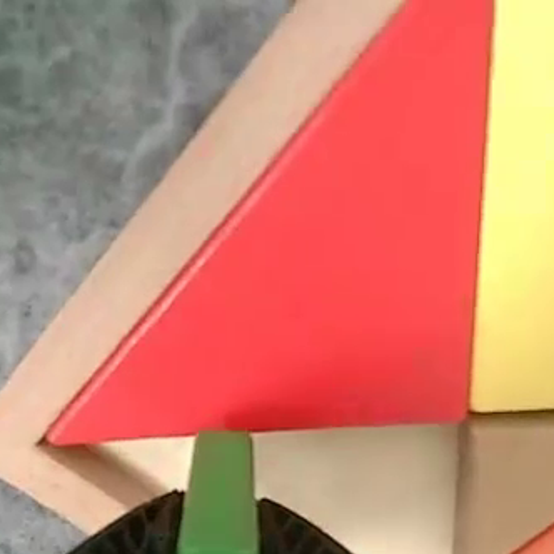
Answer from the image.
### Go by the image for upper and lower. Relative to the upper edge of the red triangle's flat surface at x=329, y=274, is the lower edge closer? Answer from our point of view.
No.

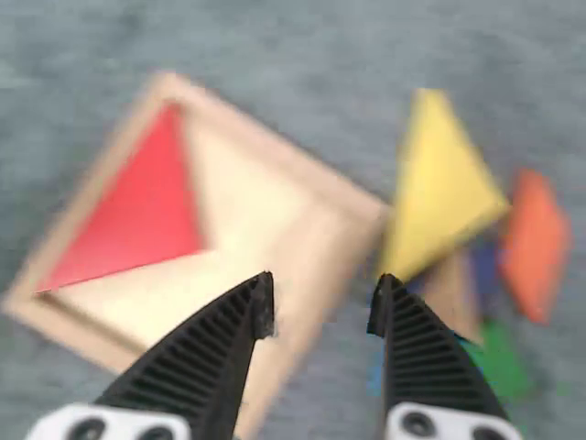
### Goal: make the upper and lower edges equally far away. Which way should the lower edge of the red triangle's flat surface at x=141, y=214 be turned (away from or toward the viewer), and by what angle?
Turn it 3 degrees away from the viewer.

